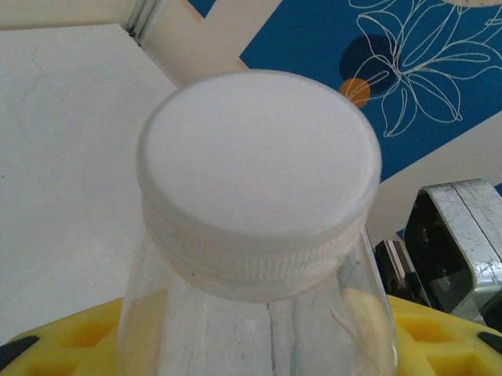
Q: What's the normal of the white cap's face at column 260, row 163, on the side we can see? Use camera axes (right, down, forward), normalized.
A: x=0.08, y=-0.52, z=-0.85
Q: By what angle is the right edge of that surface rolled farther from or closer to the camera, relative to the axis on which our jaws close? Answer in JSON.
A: {"direction": "farther", "degrees": 6}
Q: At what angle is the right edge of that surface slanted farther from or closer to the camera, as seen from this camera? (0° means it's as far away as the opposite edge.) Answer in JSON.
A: {"direction": "farther", "degrees": 7}
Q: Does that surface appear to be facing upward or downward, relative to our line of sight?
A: up
